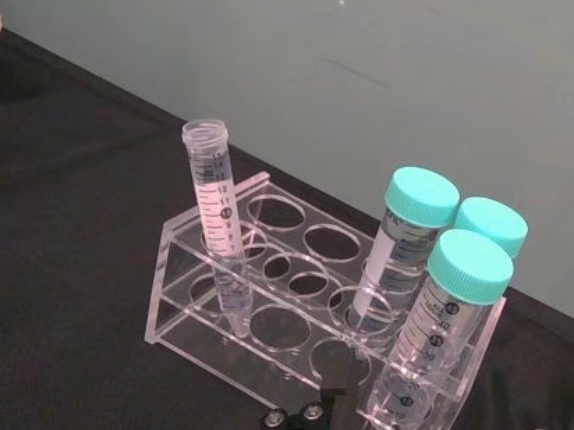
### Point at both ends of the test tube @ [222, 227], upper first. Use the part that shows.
[202, 119] and [242, 336]

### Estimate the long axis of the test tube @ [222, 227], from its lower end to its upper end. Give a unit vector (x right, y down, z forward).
x=-0.11, y=-0.85, z=-0.51

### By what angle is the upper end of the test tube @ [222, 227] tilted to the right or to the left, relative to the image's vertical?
11° left

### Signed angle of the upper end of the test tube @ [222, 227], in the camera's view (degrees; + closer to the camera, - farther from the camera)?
32

